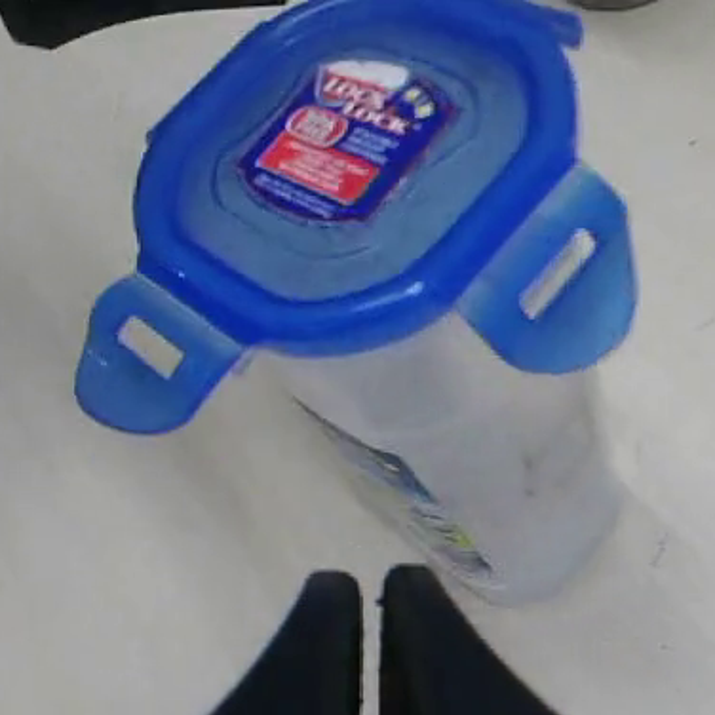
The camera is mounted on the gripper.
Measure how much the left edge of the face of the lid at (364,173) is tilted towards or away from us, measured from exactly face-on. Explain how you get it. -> Normal (right, down, forward): [-0.18, -0.49, -0.85]
Result: away by 13 degrees
